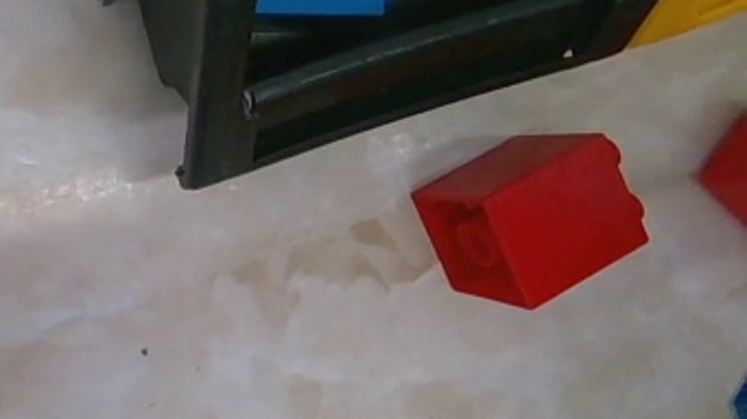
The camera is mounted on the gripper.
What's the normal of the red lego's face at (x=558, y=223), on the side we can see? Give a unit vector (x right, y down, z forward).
(0.50, 0.07, -0.87)
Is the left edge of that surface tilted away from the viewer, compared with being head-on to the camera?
nope
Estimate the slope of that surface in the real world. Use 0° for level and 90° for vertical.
0 degrees
